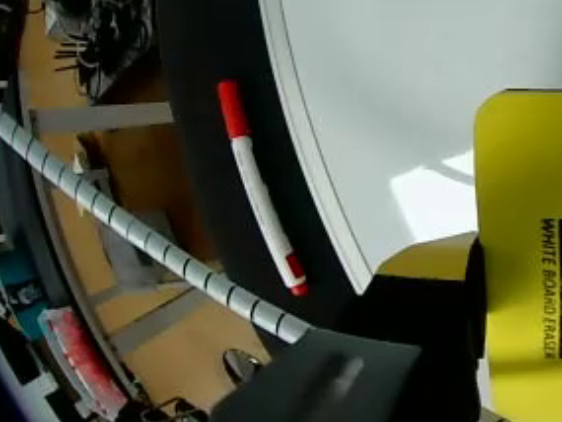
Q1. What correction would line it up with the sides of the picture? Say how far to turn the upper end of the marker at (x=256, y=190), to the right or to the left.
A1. turn it right by 20 degrees

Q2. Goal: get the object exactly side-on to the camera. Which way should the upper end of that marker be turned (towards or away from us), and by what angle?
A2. turn it away from us by 1 degree

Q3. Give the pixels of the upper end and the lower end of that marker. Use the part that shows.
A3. (x=225, y=80) and (x=302, y=295)

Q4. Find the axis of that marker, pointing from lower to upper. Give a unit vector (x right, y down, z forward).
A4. [-0.35, -0.93, -0.07]

